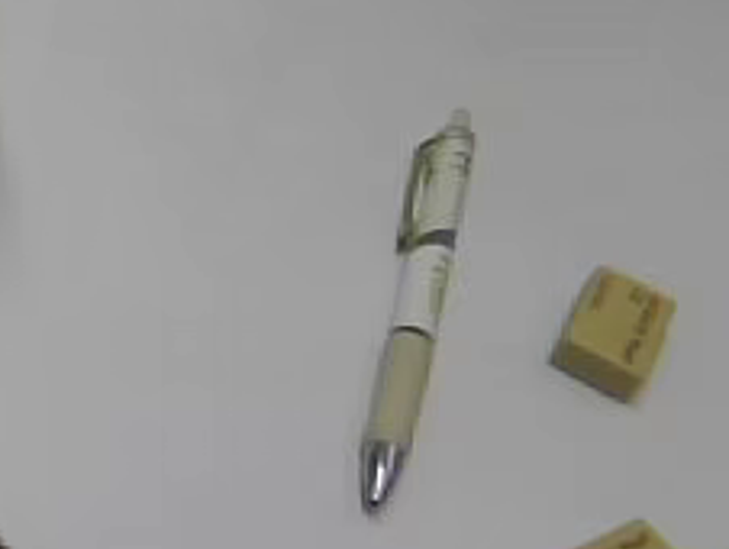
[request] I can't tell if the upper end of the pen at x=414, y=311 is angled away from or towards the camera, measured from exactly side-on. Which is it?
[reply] away
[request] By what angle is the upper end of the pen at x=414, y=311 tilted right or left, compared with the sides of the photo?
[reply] 10 deg right
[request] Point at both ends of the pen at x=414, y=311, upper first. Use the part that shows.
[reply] x=452, y=109 and x=377, y=513
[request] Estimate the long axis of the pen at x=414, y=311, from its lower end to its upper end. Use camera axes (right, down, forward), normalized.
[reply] x=0.15, y=-0.72, z=0.68
